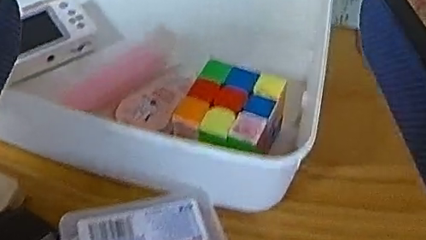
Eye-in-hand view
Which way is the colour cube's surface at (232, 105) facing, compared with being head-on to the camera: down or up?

Up

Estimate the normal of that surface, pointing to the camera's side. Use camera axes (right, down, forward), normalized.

[-0.02, -0.56, -0.83]

